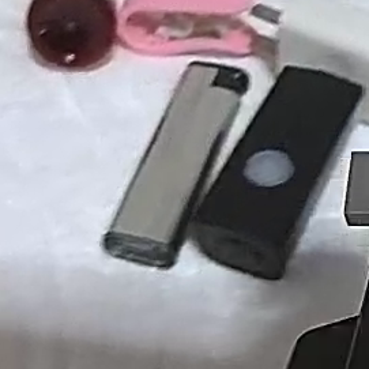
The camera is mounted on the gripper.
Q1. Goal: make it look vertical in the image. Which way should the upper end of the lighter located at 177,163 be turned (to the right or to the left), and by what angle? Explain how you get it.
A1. Ends: upper 226,61; lower 131,266
Result: Turn it 25 deg left

